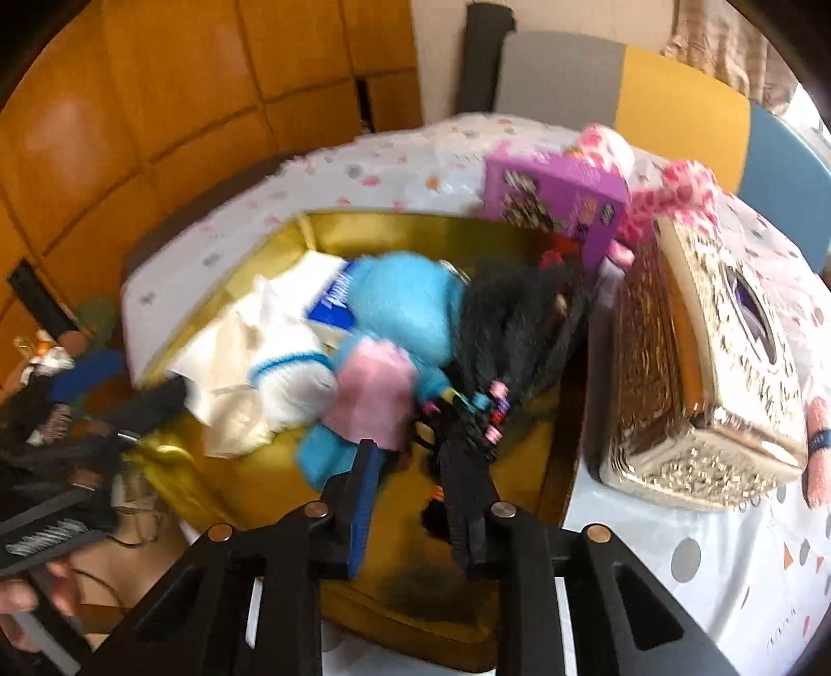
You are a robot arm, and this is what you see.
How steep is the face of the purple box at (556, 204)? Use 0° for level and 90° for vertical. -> 86 degrees
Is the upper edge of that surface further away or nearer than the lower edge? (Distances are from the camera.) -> nearer
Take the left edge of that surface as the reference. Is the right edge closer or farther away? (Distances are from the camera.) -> closer
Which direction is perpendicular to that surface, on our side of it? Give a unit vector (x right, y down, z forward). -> x=-0.49, y=0.67, z=-0.56
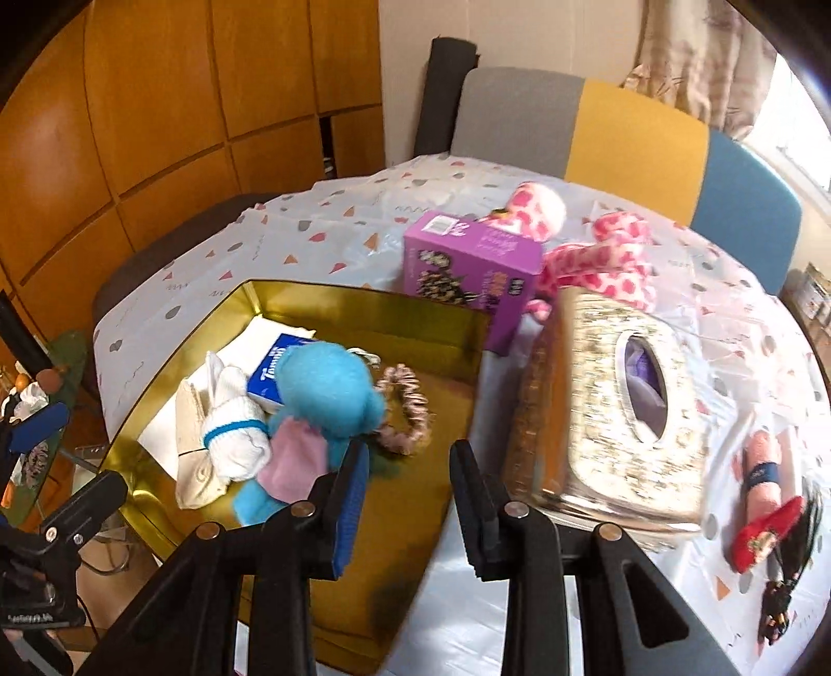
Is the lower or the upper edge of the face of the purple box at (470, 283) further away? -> the lower edge
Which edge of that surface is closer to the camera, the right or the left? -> the right edge
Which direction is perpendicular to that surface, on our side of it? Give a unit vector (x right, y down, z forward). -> x=-0.43, y=0.63, z=-0.65
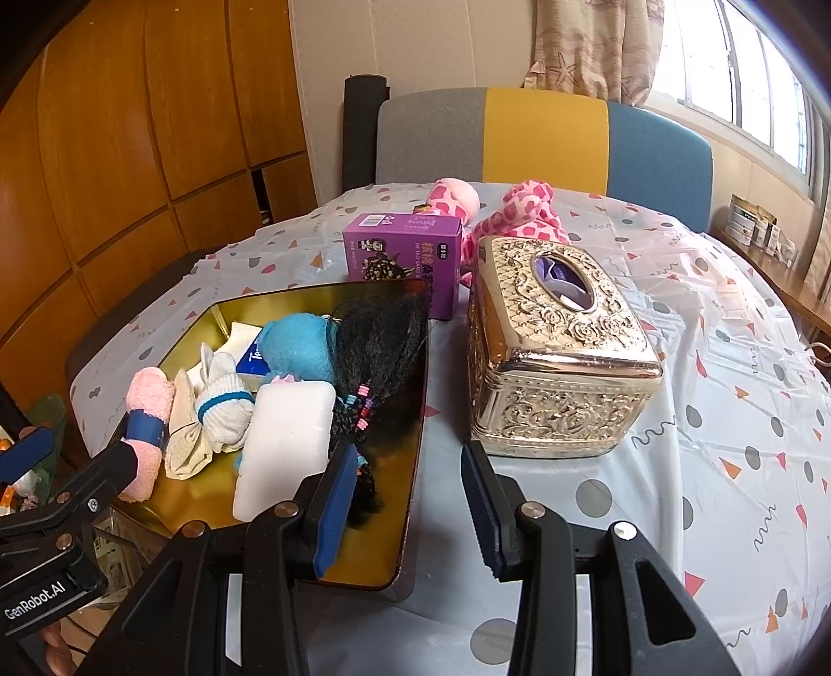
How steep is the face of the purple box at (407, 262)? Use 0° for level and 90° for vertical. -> 89 degrees
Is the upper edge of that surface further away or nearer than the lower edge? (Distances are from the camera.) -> nearer
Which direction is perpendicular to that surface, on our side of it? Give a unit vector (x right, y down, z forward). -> x=-0.20, y=0.61, z=-0.77
